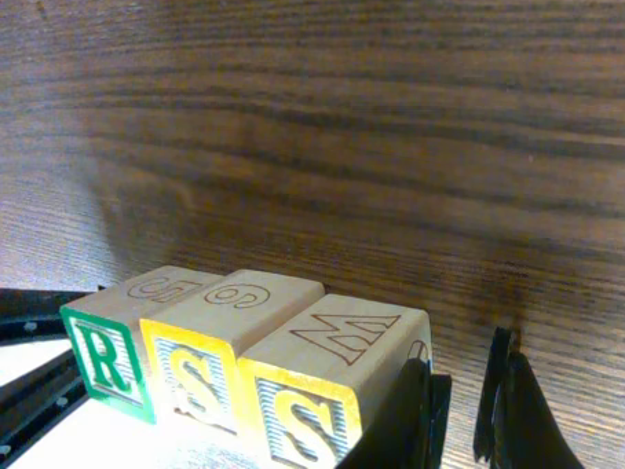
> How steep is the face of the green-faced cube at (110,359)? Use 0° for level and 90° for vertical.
1 deg
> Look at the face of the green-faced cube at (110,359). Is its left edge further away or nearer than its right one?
further away
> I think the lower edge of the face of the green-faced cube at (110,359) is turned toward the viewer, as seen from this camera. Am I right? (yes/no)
no
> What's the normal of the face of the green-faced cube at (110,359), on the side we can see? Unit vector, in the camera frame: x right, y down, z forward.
(-0.63, 0.29, -0.72)
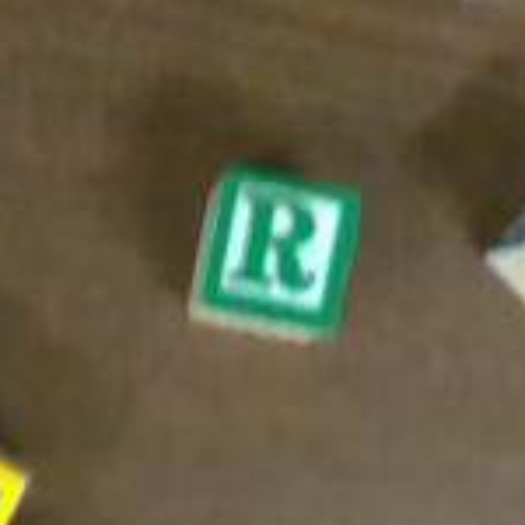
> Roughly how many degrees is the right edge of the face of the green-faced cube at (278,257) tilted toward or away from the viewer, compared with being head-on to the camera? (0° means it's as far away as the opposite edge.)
6 deg away
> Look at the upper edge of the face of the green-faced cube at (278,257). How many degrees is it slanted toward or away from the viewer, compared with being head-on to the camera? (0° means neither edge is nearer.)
6 deg away
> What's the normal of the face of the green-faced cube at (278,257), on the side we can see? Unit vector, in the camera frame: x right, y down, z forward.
(0.10, -0.09, -0.99)
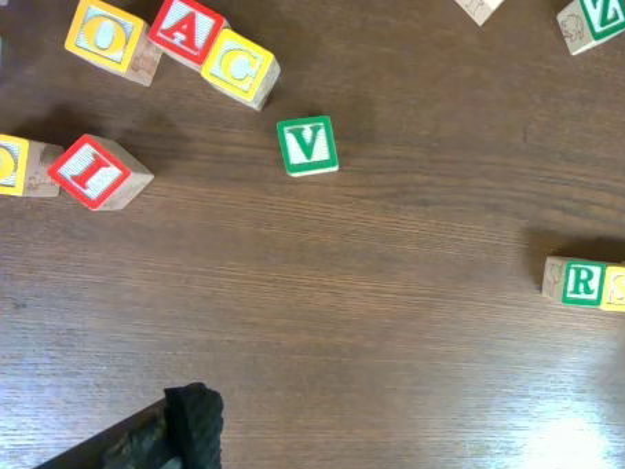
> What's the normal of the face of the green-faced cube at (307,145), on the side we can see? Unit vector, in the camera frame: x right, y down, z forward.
(-0.08, 0.07, -0.99)
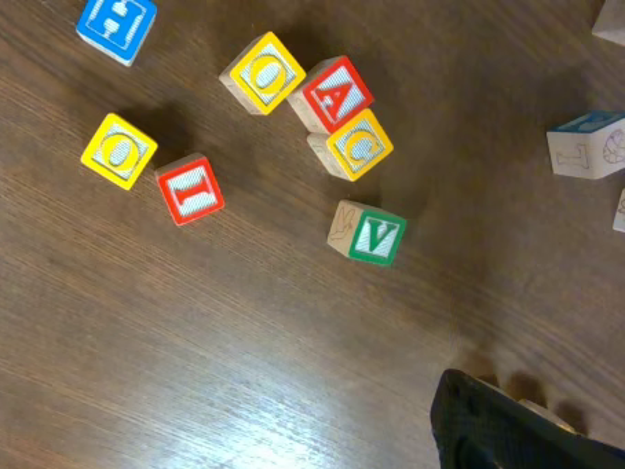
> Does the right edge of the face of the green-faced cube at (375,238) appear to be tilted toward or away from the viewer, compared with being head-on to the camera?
away
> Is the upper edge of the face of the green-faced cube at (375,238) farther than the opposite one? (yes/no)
no
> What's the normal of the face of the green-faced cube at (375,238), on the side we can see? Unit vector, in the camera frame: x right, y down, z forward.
(0.34, 0.26, -0.90)
